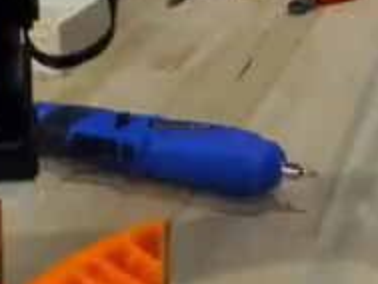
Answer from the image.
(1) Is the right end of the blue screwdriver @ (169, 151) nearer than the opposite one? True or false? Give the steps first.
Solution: Ends: right (306, 176); left (33, 125)
Axis, left to right (right, down, forward): [0.94, 0.17, -0.28]
Result: true
